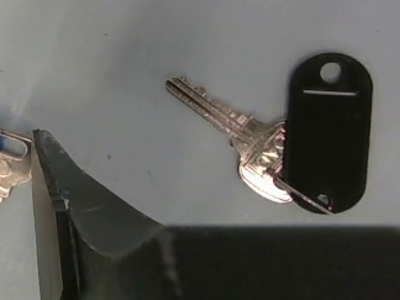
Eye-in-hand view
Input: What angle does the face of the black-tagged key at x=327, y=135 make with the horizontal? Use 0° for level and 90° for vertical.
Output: 3°.
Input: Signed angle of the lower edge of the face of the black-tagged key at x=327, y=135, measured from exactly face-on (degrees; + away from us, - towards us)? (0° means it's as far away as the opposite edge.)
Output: 5
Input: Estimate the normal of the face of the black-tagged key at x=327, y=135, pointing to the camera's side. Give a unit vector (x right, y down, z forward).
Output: [0.01, 0.12, -0.99]
